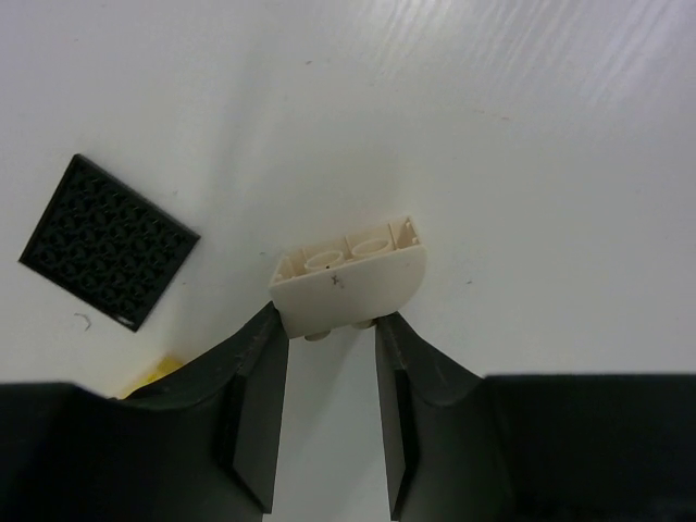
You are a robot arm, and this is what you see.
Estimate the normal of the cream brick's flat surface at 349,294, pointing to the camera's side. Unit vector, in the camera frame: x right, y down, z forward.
(0.05, 0.48, -0.88)
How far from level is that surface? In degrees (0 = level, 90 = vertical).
10°
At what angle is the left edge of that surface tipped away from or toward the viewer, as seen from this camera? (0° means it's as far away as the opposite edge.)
4° toward
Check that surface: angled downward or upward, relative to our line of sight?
down
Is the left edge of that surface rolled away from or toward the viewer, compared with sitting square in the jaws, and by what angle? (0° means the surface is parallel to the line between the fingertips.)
3° toward
